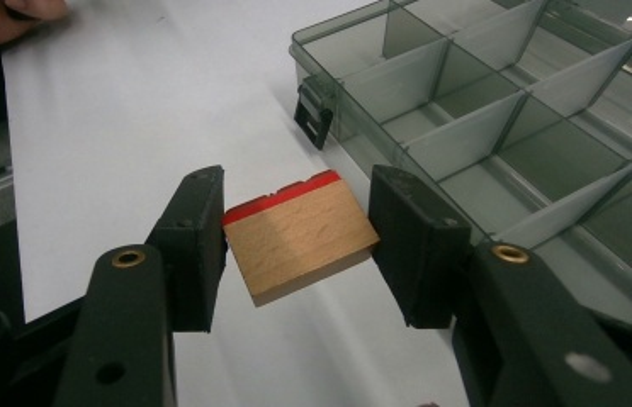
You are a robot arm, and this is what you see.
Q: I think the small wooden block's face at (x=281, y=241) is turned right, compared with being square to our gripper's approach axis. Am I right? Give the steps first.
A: Normal (right, down, forward): x=-0.18, y=-0.34, z=-0.92
Fingers: x=-0.12, y=-0.31, z=0.94
Result: no
